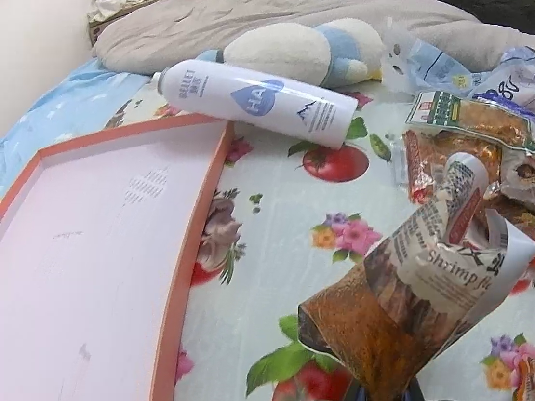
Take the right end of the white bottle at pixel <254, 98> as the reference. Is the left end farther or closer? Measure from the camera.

farther

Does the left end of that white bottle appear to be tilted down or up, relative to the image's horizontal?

up

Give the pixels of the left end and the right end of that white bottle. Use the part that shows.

<158, 78> and <349, 127>

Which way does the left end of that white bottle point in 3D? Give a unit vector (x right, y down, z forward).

(-0.95, -0.30, 0.11)

